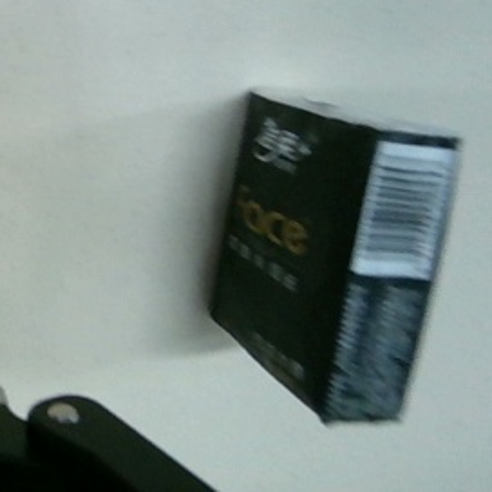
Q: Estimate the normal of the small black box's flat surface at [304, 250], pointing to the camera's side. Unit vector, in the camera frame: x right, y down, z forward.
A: x=-0.81, y=-0.03, z=-0.58
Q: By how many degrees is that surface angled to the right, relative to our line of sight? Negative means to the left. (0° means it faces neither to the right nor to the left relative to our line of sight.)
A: -51
